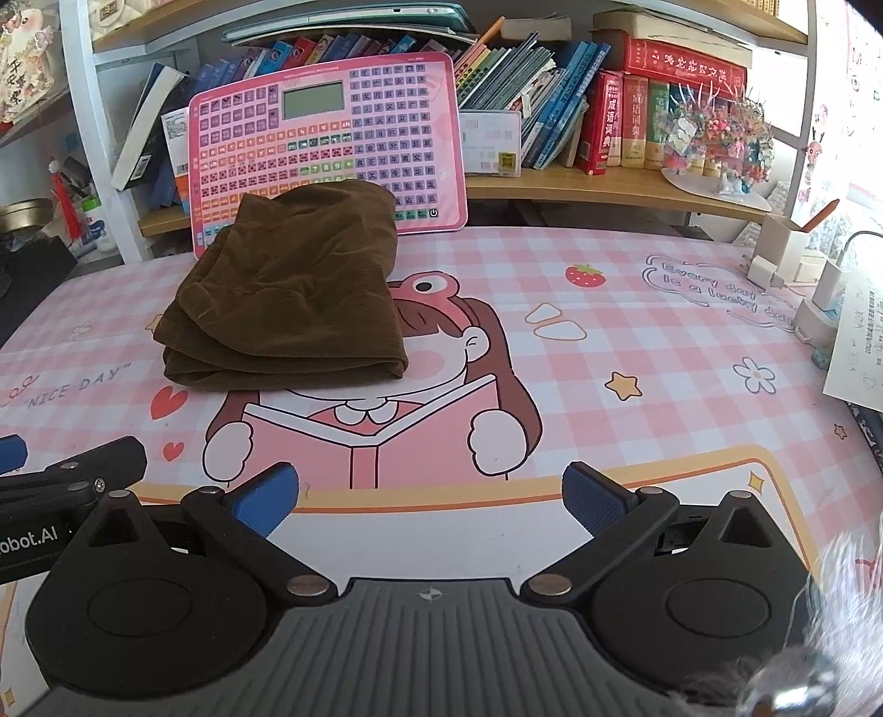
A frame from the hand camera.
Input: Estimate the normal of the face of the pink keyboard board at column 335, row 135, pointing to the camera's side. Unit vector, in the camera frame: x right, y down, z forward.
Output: (0.08, 0.26, -0.96)
